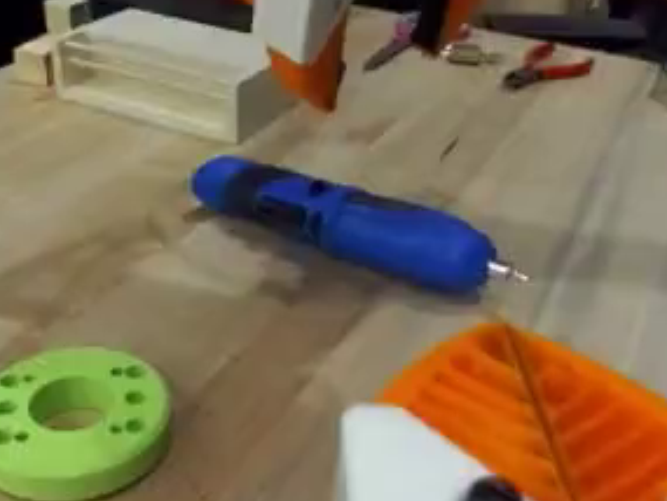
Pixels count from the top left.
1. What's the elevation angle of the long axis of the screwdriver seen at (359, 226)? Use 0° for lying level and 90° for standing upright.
1°
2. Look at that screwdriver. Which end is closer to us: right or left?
The right end
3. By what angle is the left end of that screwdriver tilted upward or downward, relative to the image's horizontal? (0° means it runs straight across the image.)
Upward by 18°
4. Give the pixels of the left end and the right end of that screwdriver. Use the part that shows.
(194, 173) and (526, 281)
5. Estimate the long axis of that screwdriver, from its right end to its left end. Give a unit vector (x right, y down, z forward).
x=-0.86, y=-0.30, z=0.42
